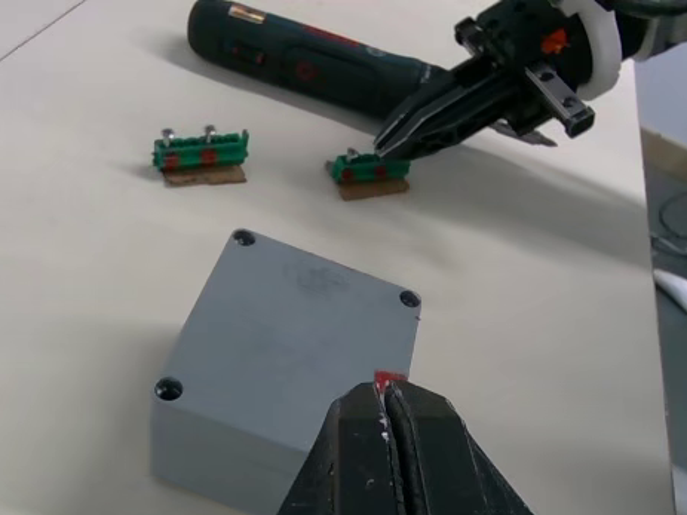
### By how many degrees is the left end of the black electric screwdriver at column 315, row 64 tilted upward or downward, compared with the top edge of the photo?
16 degrees up

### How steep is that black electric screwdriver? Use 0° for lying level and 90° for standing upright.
3 degrees

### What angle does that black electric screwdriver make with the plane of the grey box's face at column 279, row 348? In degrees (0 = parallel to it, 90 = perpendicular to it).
1 degree

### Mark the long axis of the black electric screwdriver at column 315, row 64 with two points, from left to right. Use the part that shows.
column 187, row 29 and column 436, row 98

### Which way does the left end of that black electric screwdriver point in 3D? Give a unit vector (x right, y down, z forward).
[-0.97, -0.24, -0.10]

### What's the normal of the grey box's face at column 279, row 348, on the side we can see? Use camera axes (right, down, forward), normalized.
[0.26, -0.69, -0.67]

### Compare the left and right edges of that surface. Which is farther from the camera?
right

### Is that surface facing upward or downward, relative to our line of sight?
up

